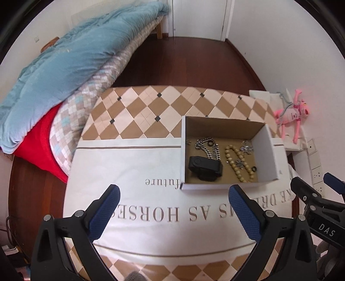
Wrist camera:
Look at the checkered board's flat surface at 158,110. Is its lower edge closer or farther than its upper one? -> Closer.
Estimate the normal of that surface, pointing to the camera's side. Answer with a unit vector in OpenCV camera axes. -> x=-0.02, y=-0.46, z=-0.89
